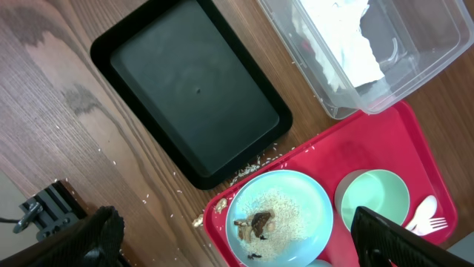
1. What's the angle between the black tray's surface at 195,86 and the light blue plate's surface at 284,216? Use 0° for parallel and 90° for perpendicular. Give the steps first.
Normal (right, down, forward): x=0.08, y=0.09, z=-0.99
Other normal: x=0.10, y=0.09, z=-0.99
Result: 1°
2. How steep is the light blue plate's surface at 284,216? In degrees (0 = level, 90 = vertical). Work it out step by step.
Normal (right, down, forward): x=0.10, y=0.09, z=-0.99
Up: x=0.09, y=0.09, z=-0.99
Result: 1°
